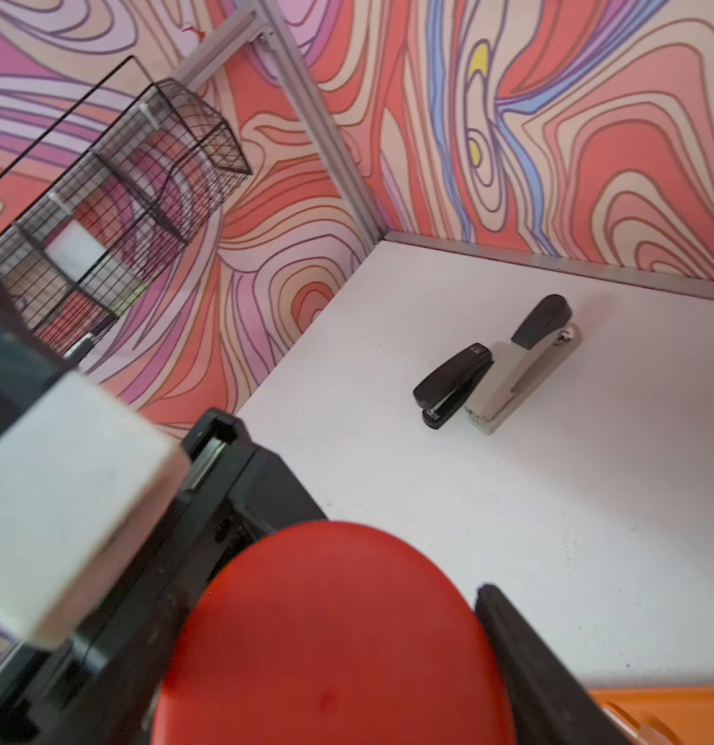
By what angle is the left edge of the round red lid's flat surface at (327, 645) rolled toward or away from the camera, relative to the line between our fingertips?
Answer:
1° away
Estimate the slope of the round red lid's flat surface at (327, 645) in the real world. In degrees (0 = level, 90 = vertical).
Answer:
29°
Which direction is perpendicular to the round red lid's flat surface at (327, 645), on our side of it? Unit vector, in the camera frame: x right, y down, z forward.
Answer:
x=0.02, y=-0.59, z=-0.81
